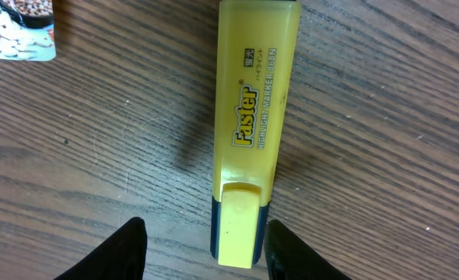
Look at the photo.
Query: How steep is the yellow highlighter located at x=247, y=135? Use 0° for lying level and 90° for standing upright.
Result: 1 degree
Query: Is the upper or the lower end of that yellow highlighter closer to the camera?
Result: the upper end
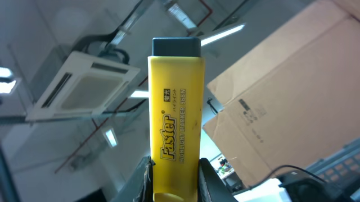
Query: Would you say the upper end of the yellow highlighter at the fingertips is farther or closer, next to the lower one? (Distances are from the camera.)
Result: closer
